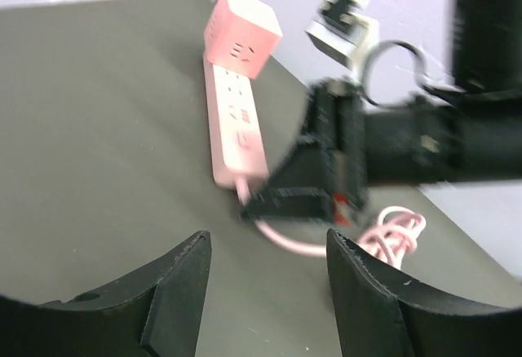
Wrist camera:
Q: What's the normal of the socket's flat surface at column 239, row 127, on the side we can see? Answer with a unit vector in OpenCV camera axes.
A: x=0.50, y=-0.57, z=-0.66
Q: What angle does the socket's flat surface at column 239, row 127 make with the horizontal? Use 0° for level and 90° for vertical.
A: 1°
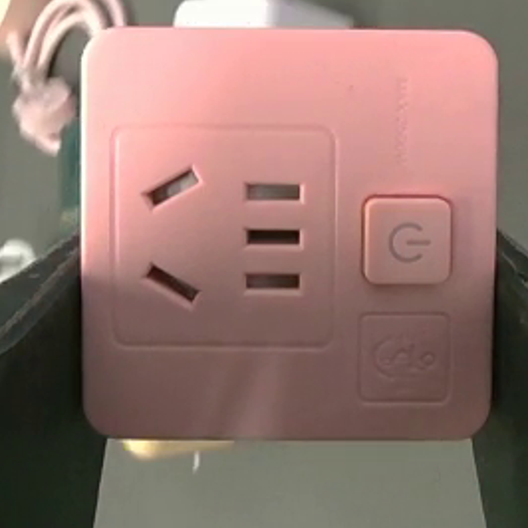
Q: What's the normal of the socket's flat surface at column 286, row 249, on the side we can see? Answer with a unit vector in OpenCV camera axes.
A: x=-0.05, y=0.16, z=-0.99
